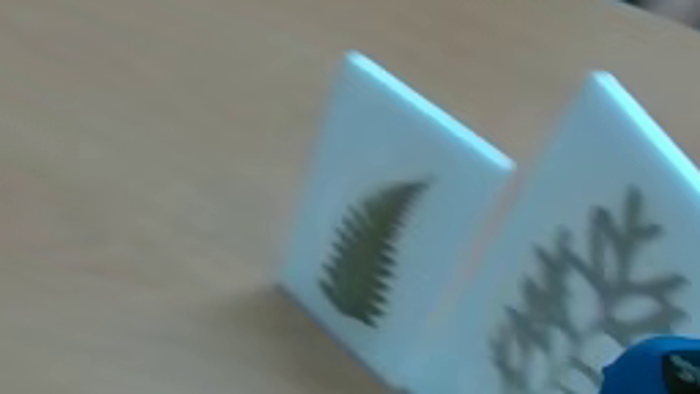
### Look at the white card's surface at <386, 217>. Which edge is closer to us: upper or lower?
the upper edge

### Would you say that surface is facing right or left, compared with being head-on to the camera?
left

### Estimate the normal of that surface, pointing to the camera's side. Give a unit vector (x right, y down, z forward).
[-0.62, 0.39, -0.68]

